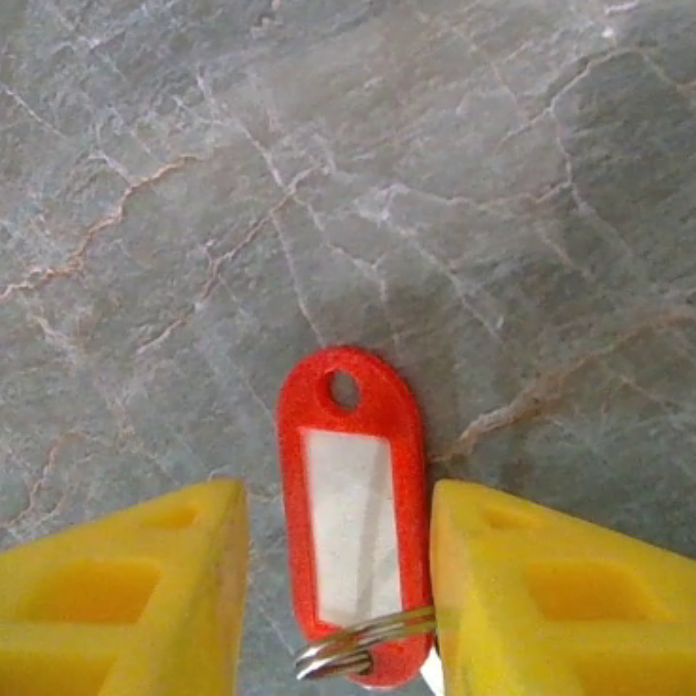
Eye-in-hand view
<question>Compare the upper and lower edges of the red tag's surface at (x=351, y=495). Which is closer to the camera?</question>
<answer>Upper</answer>
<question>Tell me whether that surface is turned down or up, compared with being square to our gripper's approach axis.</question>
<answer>Up</answer>
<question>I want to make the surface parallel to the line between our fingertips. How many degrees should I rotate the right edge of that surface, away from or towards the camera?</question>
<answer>Turn it away from the camera by 26 degrees</answer>
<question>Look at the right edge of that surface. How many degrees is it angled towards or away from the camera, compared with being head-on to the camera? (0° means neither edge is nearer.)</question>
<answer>Towards by 27 degrees</answer>
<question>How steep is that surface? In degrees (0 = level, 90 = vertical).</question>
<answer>4 degrees</answer>
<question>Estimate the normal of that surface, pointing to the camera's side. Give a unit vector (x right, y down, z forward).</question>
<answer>(-0.42, 0.23, -0.88)</answer>
